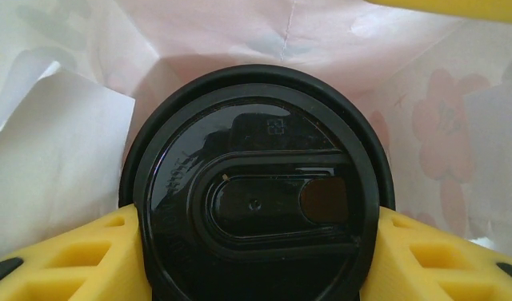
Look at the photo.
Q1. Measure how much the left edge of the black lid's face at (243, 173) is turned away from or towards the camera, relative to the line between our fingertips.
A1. 0°.

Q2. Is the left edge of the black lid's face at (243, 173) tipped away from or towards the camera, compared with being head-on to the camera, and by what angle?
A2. Away by 3°.

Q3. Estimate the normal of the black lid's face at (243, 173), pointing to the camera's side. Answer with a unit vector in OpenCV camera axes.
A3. (-0.01, -0.07, -1.00)

